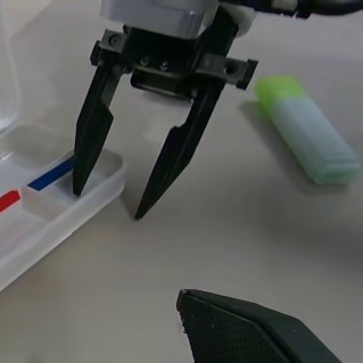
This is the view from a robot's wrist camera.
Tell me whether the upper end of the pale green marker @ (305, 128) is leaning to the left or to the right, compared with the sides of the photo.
To the left.
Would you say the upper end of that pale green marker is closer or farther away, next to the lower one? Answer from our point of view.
Farther away.
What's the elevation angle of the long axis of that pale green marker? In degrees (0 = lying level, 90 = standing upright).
2°.
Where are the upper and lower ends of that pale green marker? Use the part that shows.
(267, 72) and (343, 186)
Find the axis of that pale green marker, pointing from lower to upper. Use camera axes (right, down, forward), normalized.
(-0.20, -0.62, 0.76)
